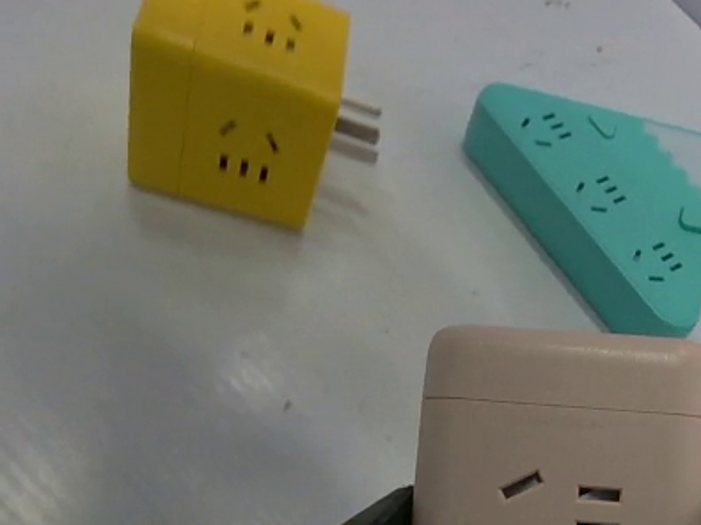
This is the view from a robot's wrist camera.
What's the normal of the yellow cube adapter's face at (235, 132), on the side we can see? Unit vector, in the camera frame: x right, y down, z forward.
(-0.06, 0.69, -0.72)
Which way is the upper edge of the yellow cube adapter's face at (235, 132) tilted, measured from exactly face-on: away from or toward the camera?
Toward.
